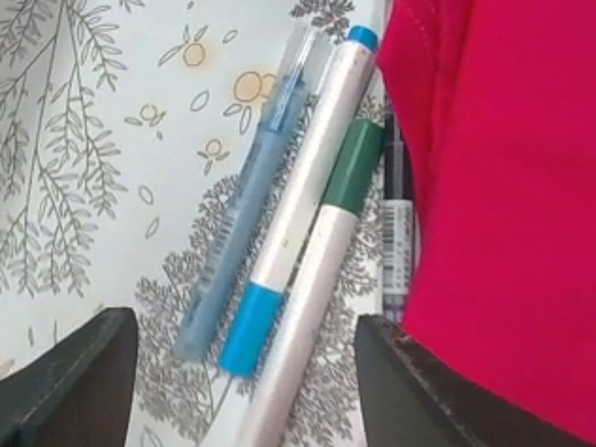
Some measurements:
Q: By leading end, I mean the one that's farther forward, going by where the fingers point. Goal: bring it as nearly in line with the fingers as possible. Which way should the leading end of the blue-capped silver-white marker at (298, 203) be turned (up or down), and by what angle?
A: Turn it down by 36°.
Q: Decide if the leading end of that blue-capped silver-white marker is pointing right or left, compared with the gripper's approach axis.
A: Right.
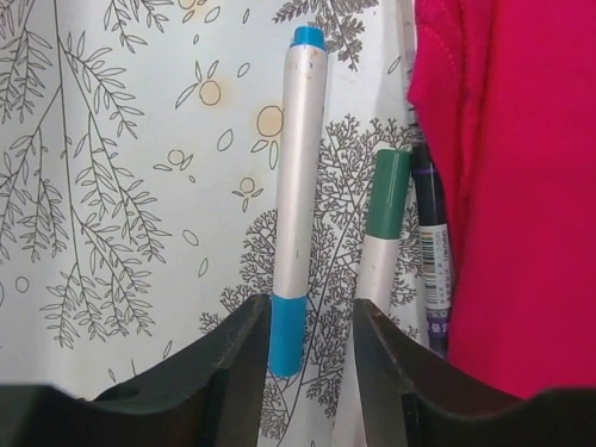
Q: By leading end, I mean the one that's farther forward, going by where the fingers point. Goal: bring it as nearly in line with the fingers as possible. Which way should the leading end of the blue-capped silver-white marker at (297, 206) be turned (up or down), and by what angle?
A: Turn it down by 47°.
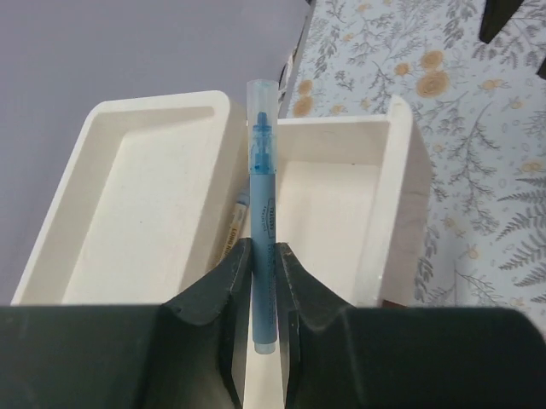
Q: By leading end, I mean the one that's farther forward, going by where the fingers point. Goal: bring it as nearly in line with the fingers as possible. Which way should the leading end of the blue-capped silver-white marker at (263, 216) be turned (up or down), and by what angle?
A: Turn it down by 42°.
